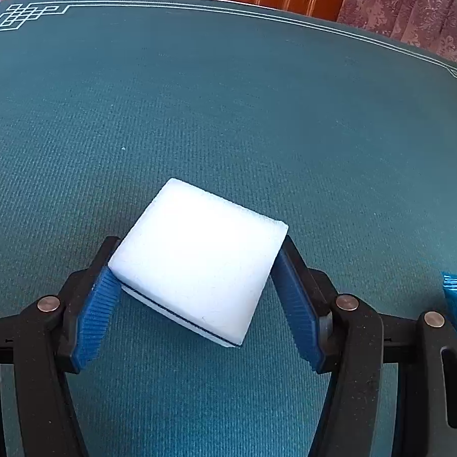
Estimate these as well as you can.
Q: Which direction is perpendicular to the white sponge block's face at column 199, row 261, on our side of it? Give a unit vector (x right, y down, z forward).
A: x=0.15, y=-0.41, z=-0.90
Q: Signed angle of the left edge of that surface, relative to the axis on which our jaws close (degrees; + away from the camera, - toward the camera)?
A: -3
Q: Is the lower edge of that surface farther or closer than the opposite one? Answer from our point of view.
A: closer
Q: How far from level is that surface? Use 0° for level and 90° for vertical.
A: 6°
